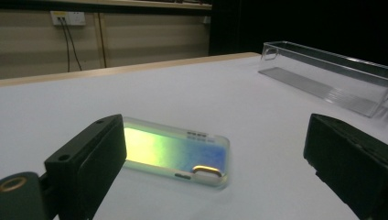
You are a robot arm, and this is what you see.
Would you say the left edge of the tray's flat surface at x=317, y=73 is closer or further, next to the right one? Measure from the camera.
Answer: Further
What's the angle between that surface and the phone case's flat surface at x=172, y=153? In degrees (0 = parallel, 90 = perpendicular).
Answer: 88°
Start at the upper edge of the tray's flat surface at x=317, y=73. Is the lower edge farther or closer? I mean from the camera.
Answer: Farther
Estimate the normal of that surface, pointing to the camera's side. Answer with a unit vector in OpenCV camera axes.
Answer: (-0.79, 0.29, -0.53)
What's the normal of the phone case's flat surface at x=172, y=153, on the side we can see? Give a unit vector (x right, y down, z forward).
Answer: (0.09, -0.84, -0.53)
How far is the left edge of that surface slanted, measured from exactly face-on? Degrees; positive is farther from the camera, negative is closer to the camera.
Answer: -2
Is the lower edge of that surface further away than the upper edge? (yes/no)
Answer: No
